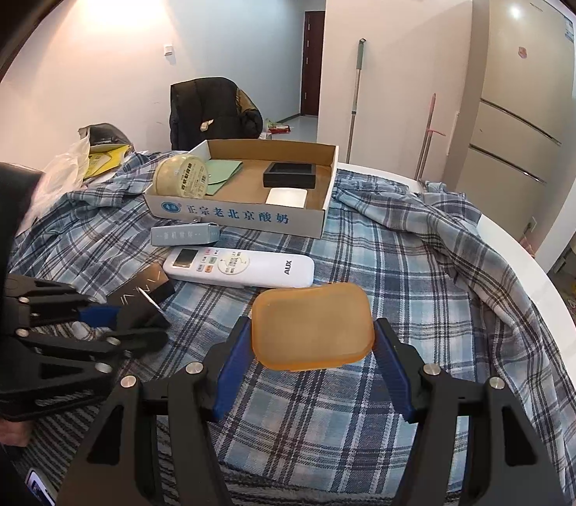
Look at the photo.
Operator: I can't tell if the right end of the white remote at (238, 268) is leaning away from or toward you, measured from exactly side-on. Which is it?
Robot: toward
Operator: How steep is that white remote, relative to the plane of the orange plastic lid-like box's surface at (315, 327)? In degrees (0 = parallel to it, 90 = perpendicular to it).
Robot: 3°
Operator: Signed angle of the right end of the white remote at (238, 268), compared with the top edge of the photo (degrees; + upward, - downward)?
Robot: -4
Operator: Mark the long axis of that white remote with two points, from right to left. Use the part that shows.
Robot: (314, 272) and (163, 263)
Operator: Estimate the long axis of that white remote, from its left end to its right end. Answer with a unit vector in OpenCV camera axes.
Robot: x=0.99, y=0.05, z=-0.09
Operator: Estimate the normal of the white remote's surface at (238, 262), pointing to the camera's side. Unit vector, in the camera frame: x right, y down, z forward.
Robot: x=-0.02, y=-0.71, z=-0.70
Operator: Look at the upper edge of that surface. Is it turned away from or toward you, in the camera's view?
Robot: away
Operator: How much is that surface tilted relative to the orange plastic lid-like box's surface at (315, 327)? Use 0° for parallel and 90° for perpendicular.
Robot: 19°
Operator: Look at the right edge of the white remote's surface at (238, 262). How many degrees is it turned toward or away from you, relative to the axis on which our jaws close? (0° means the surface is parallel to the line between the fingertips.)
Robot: away by 3°
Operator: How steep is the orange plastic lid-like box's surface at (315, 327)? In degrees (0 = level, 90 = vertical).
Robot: 20°
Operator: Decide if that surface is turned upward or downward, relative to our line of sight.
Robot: up
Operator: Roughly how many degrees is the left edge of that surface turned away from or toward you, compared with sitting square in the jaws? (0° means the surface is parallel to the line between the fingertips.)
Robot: away by 2°
